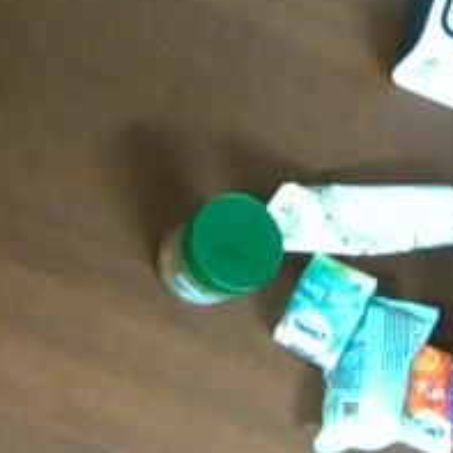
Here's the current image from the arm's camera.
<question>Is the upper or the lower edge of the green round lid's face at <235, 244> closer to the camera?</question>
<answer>Lower.</answer>
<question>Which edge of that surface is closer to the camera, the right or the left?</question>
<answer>Left.</answer>
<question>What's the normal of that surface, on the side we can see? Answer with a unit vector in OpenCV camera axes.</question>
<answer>x=0.34, y=-0.21, z=-0.92</answer>
